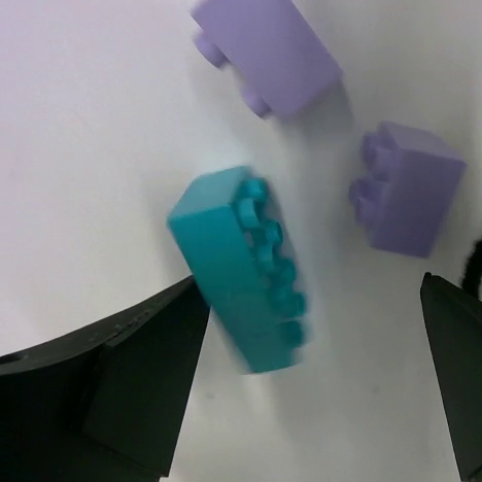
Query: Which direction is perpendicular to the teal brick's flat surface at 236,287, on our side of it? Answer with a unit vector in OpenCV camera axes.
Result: (-0.09, 0.52, -0.85)
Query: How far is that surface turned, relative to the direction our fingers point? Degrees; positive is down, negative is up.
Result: -19
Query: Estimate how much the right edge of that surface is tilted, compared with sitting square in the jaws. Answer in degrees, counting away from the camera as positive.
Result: 5
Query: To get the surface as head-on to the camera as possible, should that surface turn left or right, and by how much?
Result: Turn it 7 deg right.
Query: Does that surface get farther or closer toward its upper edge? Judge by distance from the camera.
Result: Closer.
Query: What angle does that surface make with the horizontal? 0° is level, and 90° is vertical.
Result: 2 deg.
